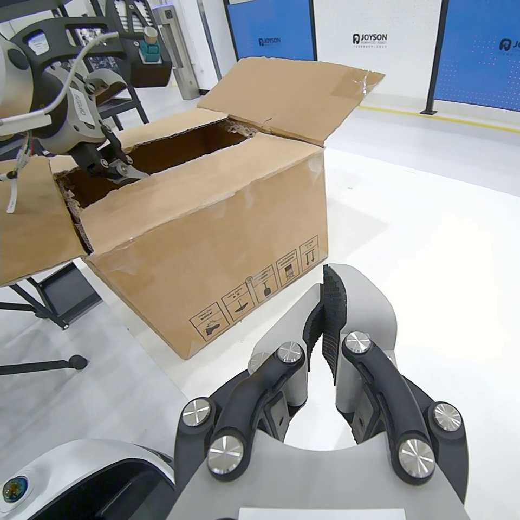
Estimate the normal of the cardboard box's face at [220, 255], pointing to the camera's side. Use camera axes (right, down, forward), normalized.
(0.54, 0.48, -0.69)
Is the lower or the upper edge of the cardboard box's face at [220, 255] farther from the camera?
the lower edge
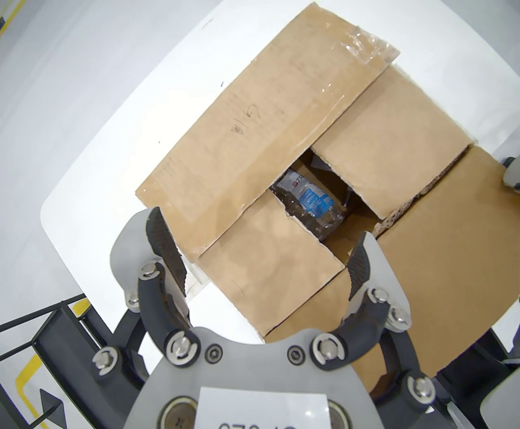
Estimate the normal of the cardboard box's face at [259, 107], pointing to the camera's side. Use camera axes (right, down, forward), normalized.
(-0.15, 0.02, -0.99)
